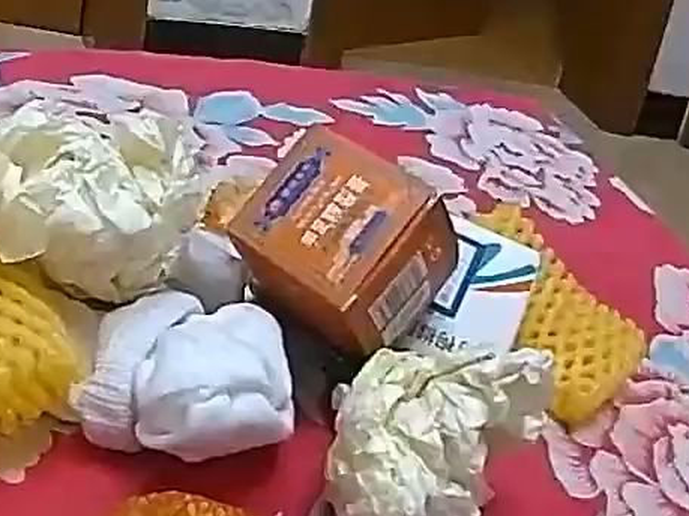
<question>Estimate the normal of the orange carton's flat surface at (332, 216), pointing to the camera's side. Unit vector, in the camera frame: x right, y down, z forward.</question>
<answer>(-0.24, -0.44, -0.86)</answer>
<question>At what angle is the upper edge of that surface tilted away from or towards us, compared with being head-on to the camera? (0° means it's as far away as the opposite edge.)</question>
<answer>30° away from us</answer>
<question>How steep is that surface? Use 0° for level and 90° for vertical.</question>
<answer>43°</answer>
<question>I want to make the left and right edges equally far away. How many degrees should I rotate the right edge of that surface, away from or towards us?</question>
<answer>turn it 17° away from us</answer>
